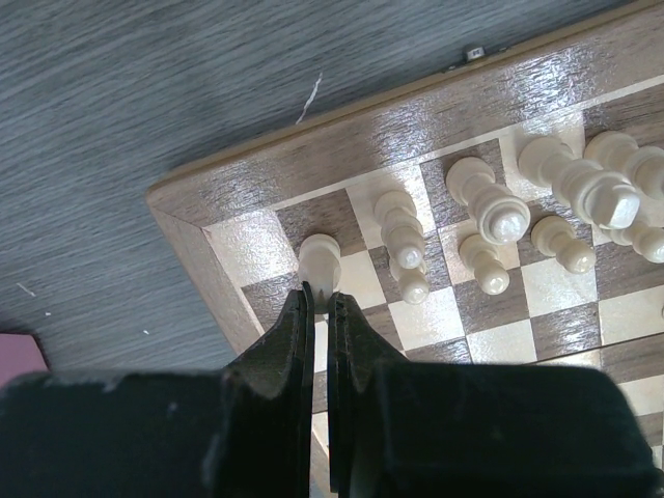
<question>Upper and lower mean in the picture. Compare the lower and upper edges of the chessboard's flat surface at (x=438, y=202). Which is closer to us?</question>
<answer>upper</answer>
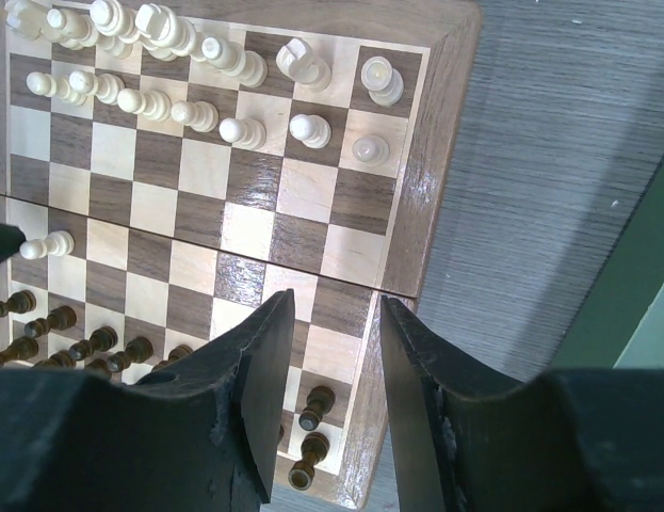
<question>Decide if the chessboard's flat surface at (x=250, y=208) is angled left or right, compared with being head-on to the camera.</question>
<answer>left</answer>
